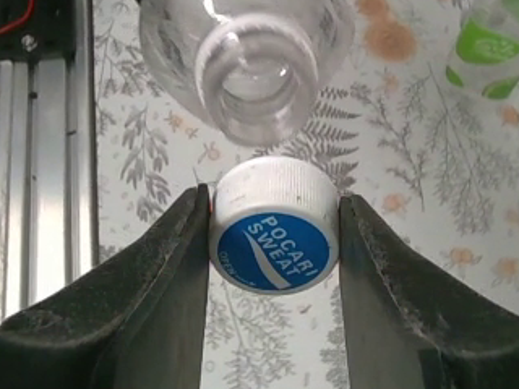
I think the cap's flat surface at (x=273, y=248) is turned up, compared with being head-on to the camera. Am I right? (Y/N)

N

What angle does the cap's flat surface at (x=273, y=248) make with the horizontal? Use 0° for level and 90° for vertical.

61 degrees

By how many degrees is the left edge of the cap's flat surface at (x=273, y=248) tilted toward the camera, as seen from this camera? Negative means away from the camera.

0

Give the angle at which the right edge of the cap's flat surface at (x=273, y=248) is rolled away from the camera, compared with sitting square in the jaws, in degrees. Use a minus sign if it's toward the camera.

1

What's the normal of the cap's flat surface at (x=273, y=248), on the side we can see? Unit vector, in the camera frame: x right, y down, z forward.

x=-0.01, y=0.61, z=-0.79

